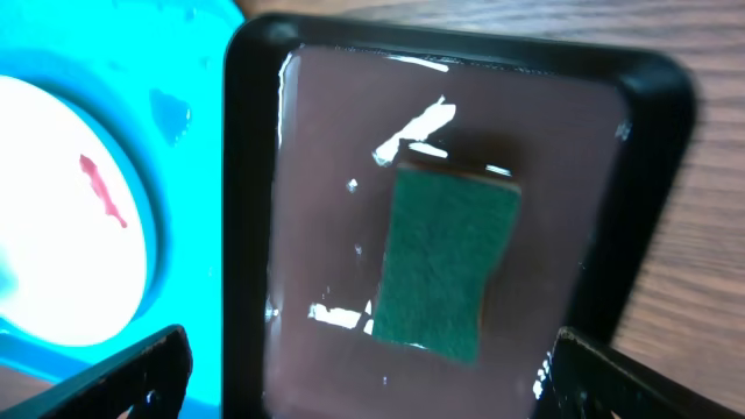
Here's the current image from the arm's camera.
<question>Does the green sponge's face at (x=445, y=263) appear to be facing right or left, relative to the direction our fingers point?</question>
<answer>left</answer>
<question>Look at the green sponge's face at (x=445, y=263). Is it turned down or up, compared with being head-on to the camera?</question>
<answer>down</answer>
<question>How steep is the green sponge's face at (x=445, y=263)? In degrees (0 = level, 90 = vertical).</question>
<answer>2 degrees</answer>
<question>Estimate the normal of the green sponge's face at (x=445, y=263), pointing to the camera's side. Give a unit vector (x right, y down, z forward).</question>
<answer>[-0.24, 0.24, -0.94]</answer>
